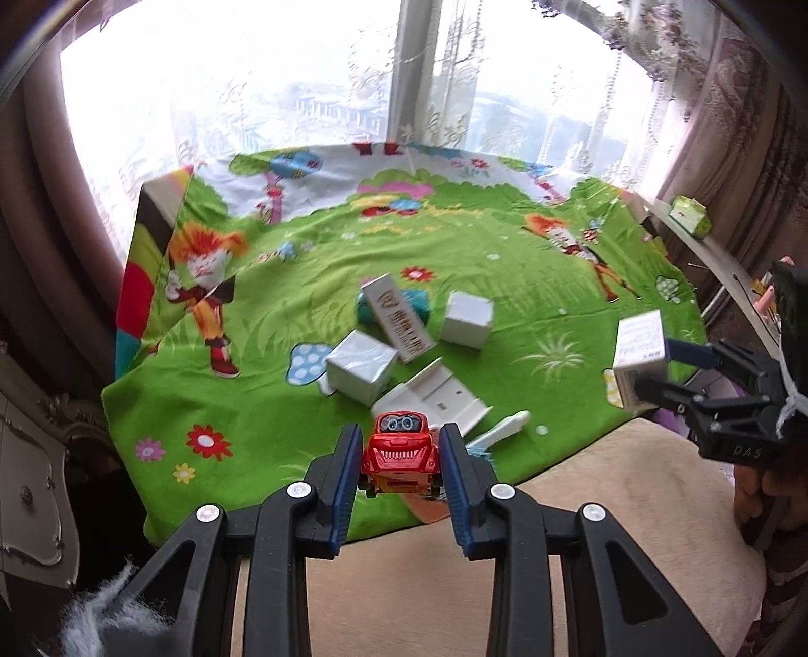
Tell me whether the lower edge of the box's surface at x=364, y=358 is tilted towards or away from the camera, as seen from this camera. towards the camera
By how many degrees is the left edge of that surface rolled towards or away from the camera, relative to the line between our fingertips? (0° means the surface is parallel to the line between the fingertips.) towards the camera by 7°
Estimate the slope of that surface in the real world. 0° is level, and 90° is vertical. 4°
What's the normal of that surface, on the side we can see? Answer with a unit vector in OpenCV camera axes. (0.15, -0.71, -0.69)
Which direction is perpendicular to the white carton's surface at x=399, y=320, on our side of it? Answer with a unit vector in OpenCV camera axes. (0.11, -0.22, -0.97)
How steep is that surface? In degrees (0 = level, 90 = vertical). 30°
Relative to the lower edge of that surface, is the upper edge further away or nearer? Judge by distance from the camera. further away
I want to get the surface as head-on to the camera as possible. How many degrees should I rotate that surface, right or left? turn it left by 6°
